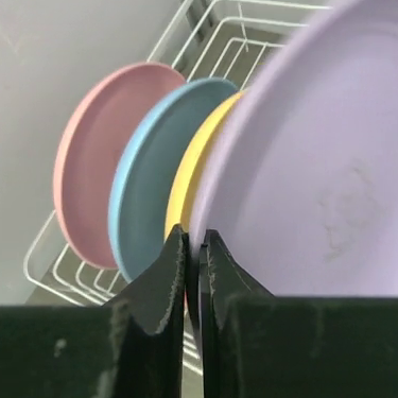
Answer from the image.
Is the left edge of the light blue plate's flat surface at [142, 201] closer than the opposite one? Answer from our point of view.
yes
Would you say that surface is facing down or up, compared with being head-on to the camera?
down
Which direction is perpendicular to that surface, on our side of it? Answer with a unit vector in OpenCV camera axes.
[0.85, 0.20, -0.49]
